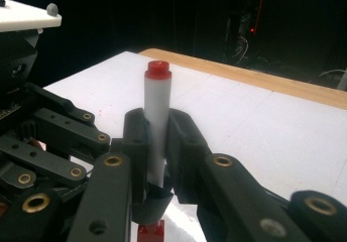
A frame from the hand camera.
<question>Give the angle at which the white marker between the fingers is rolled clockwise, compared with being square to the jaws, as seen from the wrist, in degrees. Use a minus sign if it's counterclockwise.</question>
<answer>-2</answer>
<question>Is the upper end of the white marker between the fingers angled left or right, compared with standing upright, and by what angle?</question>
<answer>right by 4°</answer>
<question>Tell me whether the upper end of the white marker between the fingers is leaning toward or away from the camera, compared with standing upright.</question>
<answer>away</answer>
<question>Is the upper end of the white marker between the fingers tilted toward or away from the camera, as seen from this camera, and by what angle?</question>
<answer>toward by 17°</answer>
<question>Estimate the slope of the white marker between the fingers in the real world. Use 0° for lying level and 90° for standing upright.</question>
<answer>67°</answer>
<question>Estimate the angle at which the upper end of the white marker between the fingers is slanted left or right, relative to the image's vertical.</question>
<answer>0°</answer>
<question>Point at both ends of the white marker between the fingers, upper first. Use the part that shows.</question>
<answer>157,60 and 157,186</answer>
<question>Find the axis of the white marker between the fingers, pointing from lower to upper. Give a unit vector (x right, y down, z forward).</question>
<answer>(0.02, -0.97, -0.25)</answer>
